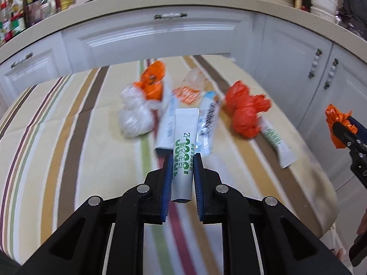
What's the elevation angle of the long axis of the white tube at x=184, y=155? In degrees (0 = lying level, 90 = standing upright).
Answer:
15 degrees.
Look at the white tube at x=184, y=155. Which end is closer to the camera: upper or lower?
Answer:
Lower.
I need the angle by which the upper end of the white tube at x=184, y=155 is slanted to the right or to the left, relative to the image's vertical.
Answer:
Right by 4 degrees.
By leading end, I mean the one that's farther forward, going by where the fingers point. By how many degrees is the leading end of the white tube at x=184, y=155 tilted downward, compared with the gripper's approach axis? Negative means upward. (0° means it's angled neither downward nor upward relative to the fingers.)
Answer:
-43
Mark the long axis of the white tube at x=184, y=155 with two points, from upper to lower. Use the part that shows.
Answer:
x=187, y=107 and x=180, y=202
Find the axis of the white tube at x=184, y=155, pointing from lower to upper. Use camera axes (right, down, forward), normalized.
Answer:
[0.07, -0.90, 0.42]
